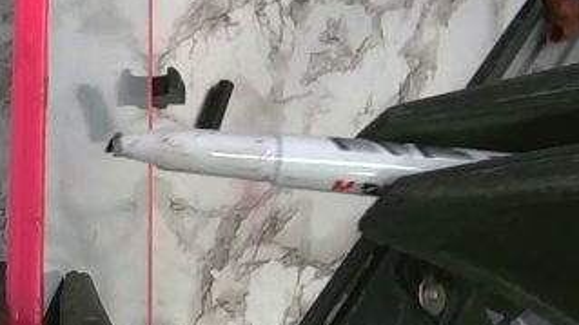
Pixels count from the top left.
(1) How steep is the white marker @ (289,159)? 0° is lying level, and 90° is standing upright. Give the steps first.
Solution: Ends: right (498,171); left (107,149)
Axis, left to right (right, down, forward): [0.99, 0.07, 0.13]
Up: [0.70, -0.16, -0.69]
Result: 37 degrees
